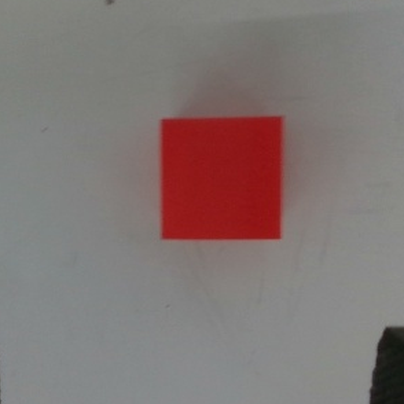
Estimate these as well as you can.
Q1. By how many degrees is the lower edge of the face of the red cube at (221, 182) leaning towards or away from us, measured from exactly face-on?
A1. 3 degrees away from us

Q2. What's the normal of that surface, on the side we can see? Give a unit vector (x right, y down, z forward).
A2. (-0.02, 0.08, -1.00)

